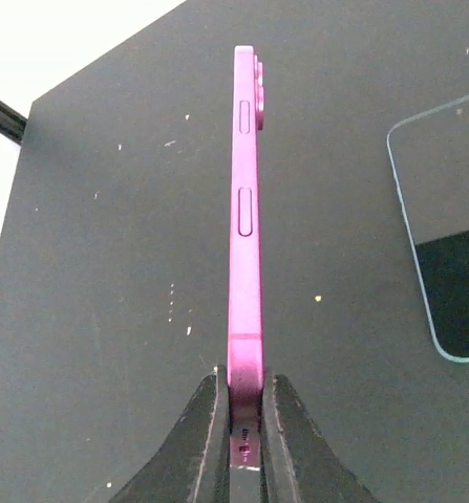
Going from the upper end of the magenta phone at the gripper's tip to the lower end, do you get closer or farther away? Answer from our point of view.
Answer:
closer
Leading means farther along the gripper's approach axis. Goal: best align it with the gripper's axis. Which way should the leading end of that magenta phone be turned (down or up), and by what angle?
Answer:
turn it down by 32°
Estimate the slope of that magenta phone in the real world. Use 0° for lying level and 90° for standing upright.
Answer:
7°
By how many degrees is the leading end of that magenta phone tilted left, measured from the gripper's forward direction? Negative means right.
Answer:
1
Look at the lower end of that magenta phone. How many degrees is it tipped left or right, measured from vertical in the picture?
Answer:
0°
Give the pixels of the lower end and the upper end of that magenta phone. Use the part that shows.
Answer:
(245, 468) and (245, 46)
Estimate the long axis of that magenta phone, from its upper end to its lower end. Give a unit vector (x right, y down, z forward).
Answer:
x=-0.01, y=0.84, z=-0.55
